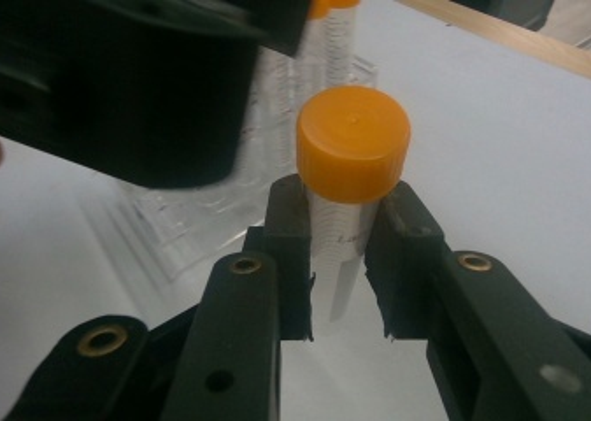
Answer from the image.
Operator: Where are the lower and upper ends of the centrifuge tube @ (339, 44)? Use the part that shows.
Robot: (337, 85) and (341, 0)
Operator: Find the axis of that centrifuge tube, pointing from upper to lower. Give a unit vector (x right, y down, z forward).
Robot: [0.04, 0.61, 0.79]
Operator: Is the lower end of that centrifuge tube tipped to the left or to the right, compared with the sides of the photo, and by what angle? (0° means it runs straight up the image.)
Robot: To the left by 3°.
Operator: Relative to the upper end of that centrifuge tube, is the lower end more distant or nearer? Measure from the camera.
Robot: More distant.
